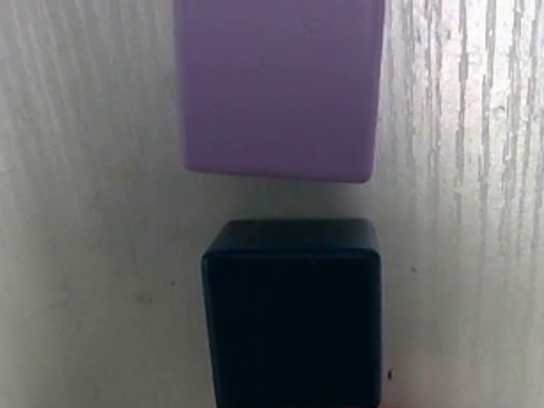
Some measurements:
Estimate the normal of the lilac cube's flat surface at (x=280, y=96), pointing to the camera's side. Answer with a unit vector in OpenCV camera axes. (-0.07, 0.17, -0.98)
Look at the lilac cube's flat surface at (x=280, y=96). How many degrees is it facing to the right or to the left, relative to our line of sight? left by 3 degrees
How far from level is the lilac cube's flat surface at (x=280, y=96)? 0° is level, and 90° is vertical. 2 degrees
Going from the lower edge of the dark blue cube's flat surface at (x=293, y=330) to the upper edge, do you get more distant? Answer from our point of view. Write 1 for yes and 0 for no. 0
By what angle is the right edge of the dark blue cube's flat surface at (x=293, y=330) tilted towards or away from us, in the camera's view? towards by 4 degrees
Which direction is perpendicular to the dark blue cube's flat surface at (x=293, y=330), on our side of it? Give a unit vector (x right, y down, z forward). (-0.09, 0.13, -0.99)
